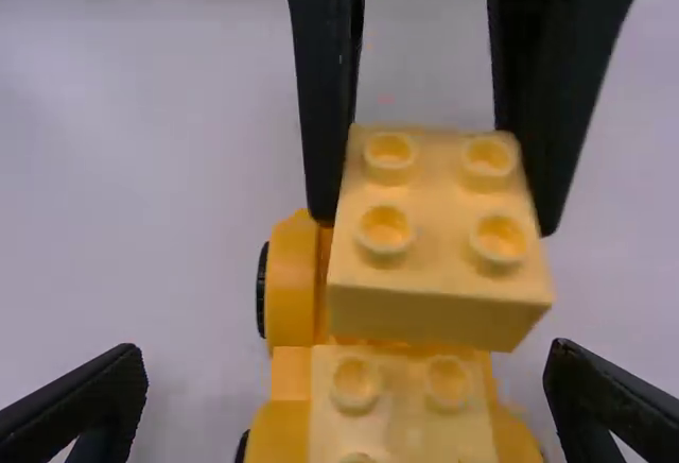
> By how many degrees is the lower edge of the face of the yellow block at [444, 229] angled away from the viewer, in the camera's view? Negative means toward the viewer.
-32
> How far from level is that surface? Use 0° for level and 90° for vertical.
4 degrees
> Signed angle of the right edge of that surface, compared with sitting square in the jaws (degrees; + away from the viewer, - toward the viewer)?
0
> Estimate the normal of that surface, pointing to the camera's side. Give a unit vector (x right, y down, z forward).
x=-0.02, y=-0.52, z=-0.85
